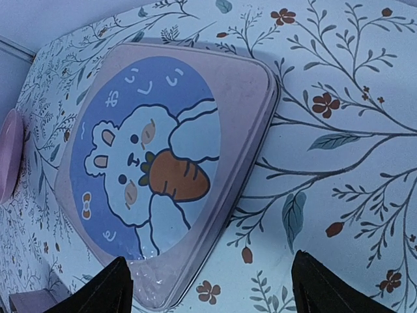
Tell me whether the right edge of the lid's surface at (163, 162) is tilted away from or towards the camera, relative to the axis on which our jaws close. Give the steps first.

Normal (right, down, forward): x=-0.44, y=-0.19, z=-0.88
Line between the fingertips: x=1.00, y=-0.02, z=-0.01
Result: Towards.

